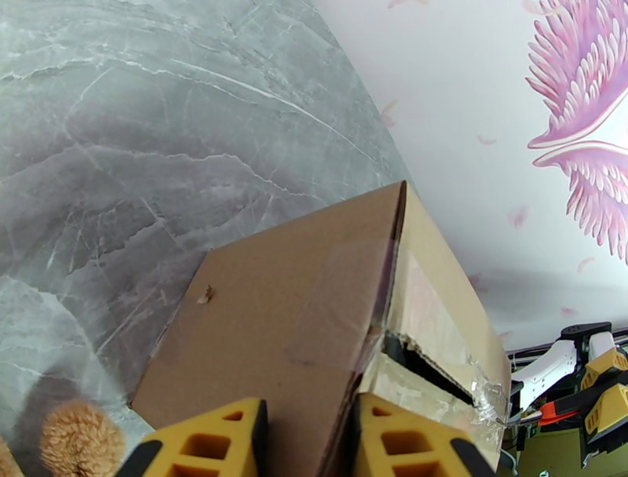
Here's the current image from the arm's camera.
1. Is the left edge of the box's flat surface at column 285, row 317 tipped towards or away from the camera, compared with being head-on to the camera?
away
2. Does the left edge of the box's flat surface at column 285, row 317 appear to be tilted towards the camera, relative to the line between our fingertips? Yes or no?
no
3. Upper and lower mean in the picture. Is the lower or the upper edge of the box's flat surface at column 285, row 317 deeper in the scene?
upper
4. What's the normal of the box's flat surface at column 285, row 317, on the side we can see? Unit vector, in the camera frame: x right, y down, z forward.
x=-0.64, y=-0.62, z=-0.46
